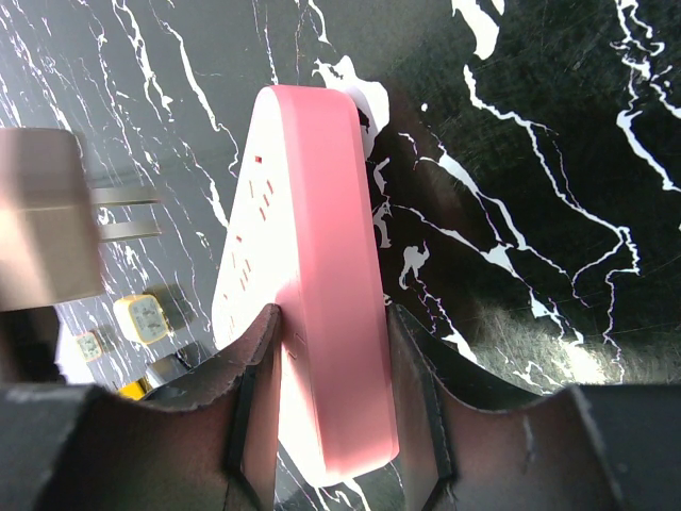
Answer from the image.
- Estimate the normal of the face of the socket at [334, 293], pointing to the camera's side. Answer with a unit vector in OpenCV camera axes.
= x=0.25, y=-0.04, z=-0.97
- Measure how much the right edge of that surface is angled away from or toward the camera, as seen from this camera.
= away by 13°
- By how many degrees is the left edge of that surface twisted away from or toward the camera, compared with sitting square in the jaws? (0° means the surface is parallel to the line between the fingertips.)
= toward by 15°
